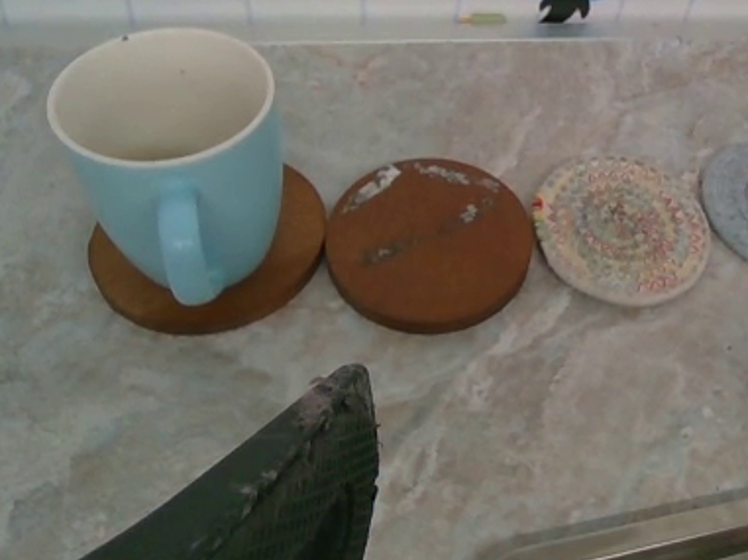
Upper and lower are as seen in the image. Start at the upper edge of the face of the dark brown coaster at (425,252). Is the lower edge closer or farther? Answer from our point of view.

Closer.

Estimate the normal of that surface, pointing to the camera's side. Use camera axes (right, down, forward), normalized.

x=-0.03, y=-0.56, z=-0.83

